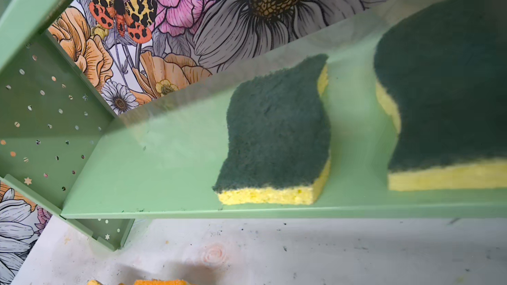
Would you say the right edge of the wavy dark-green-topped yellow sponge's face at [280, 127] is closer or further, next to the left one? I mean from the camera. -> closer
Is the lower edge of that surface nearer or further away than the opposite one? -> nearer
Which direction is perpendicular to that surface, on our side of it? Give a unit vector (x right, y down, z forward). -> (-0.29, -0.70, -0.66)
